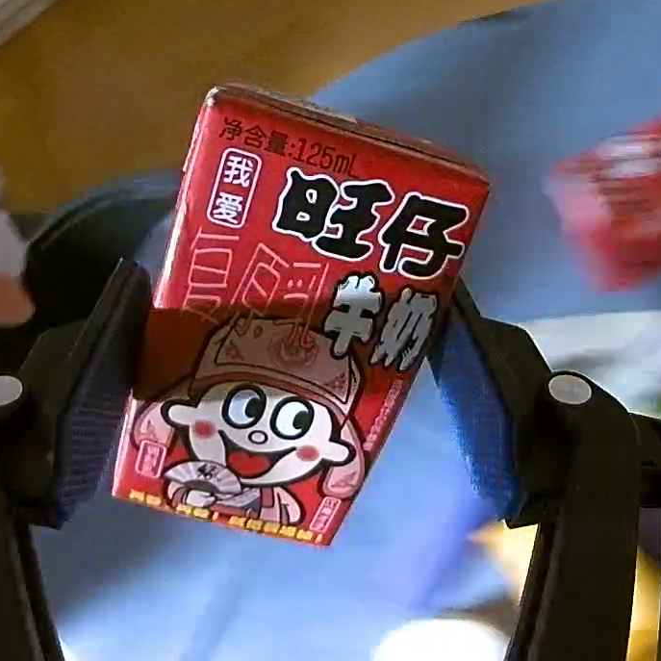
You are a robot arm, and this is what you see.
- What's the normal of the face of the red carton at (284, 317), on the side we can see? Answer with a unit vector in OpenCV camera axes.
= x=0.06, y=0.44, z=-0.90
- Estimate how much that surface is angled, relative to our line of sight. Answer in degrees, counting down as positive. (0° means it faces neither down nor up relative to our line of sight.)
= 25
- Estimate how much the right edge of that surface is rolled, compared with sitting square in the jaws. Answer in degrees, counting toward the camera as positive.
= 2
